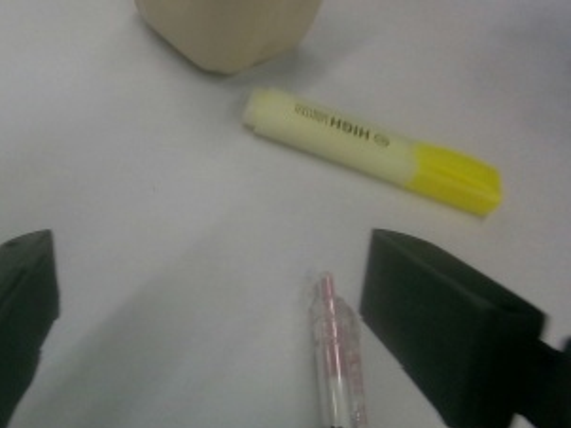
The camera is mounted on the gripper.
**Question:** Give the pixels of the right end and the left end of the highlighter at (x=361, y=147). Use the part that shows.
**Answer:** (x=504, y=197) and (x=244, y=106)

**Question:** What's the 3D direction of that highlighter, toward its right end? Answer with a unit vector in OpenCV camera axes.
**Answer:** [0.92, 0.35, 0.18]

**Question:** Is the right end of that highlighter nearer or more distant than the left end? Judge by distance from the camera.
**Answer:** More distant

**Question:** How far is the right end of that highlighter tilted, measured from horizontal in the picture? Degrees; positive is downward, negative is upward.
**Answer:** 19

